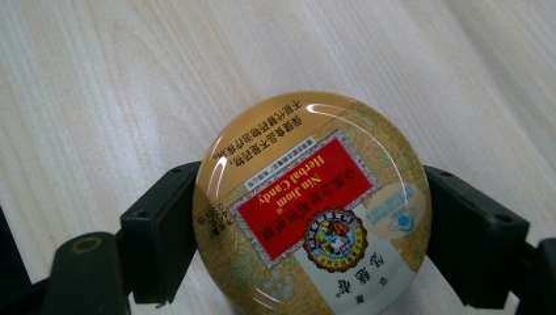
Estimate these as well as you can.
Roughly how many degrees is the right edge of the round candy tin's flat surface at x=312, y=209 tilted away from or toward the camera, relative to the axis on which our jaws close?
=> 1° toward the camera.
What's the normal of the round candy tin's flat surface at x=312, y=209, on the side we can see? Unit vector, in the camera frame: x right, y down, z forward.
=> [0.00, -0.14, -0.99]
